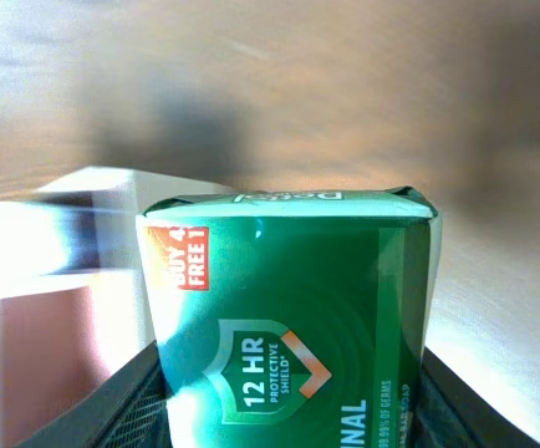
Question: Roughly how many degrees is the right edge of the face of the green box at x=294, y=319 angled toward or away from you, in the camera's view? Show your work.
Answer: Normal (right, down, forward): [-0.12, 0.18, -0.98]
Result: 4° toward me

